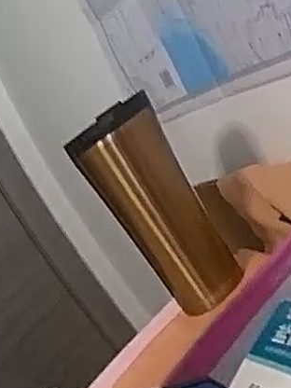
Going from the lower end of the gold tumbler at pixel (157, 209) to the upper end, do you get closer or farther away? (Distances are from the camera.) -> closer
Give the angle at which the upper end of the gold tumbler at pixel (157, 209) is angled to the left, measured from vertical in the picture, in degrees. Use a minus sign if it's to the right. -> 32
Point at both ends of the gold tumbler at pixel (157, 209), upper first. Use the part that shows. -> (101, 113) and (219, 303)
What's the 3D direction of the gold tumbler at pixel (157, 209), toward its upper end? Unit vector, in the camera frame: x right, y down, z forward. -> x=-0.55, y=-0.81, z=-0.20
